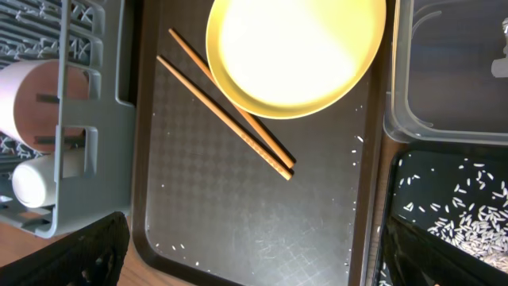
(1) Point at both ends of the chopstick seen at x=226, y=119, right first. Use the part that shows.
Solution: x=290, y=177 and x=157, y=56
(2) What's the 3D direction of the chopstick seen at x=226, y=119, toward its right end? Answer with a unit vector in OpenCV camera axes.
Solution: [0.71, 0.65, -0.28]
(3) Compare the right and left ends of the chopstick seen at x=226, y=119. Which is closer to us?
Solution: The right end
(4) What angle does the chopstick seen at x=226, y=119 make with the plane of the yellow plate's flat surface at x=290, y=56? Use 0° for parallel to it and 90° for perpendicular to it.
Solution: 0°
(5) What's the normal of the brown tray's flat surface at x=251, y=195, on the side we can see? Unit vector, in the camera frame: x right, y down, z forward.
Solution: [-0.40, 0.02, -0.92]
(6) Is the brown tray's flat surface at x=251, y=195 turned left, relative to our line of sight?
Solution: Yep
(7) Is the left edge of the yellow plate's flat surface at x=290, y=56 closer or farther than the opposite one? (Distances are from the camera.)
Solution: Farther
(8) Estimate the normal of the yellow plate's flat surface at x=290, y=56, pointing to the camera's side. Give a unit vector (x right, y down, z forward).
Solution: [-0.39, 0.02, -0.92]
